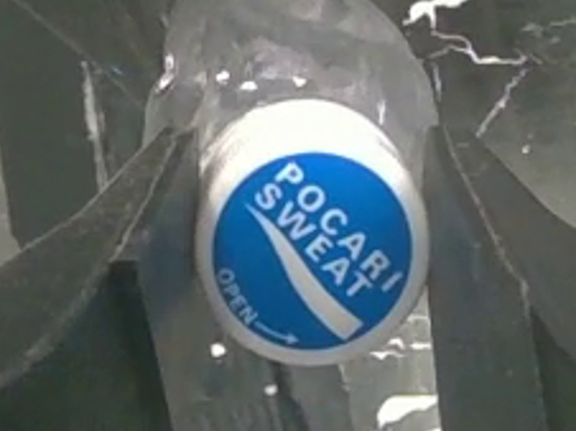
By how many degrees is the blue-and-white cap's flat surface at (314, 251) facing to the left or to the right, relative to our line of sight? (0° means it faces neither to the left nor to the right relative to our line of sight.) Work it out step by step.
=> Normal (right, down, forward): [0.05, 0.38, -0.92]
Result: Right by 4°.
